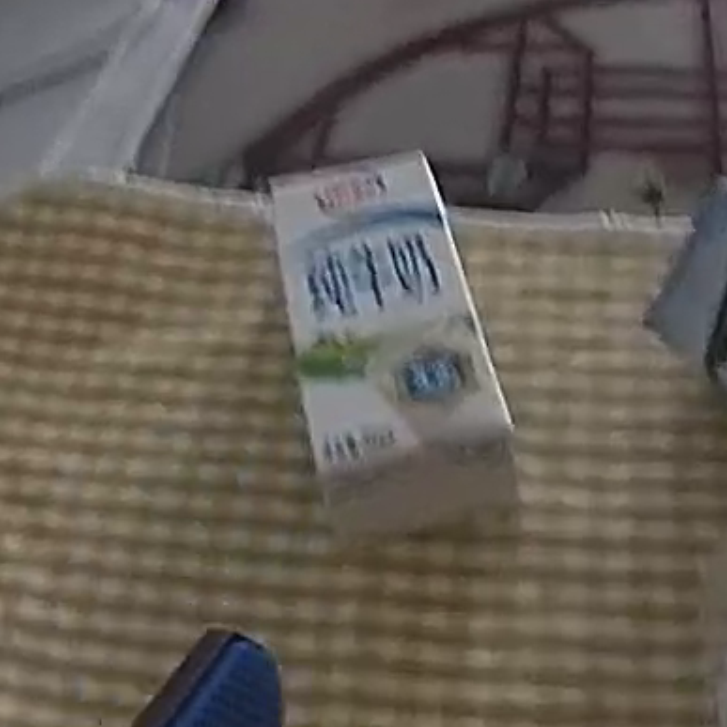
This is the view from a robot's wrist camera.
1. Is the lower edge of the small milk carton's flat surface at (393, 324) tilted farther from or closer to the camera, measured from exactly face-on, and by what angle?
41° closer
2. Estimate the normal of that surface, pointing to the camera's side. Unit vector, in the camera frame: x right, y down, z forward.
x=-0.12, y=-0.63, z=-0.77
